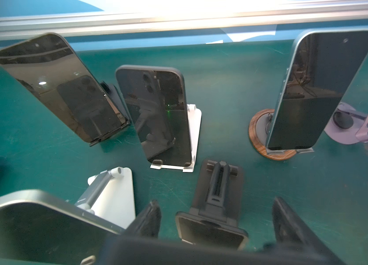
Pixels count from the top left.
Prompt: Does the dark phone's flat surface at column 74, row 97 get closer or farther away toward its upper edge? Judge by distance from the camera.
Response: closer

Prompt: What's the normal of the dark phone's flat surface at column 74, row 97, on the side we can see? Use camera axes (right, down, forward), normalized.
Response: x=0.45, y=0.47, z=-0.76

